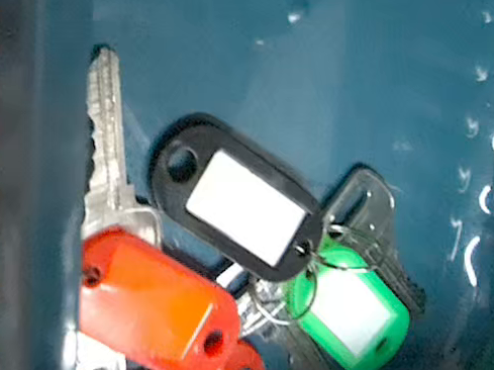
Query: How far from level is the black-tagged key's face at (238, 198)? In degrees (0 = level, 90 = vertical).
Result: 5°
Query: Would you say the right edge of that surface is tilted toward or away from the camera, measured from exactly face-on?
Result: away from the camera
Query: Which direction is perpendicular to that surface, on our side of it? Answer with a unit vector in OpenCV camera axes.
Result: [0.55, 0.30, -0.78]
